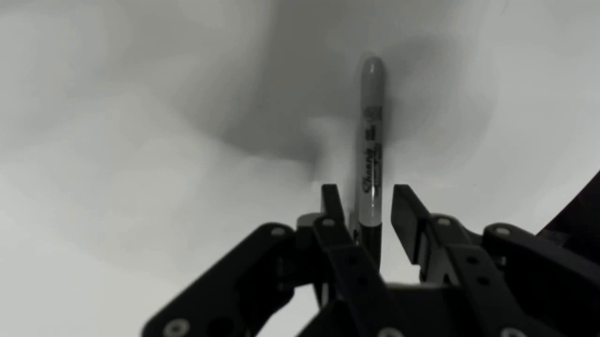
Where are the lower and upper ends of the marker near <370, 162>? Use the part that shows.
<368, 267> and <372, 56>

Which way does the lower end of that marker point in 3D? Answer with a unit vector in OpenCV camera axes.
[0.05, 0.95, 0.32]

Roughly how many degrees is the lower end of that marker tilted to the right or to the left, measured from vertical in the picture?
1° left

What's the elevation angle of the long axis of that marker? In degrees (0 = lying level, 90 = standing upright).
13°

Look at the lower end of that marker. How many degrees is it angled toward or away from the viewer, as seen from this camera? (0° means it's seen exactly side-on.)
19° away

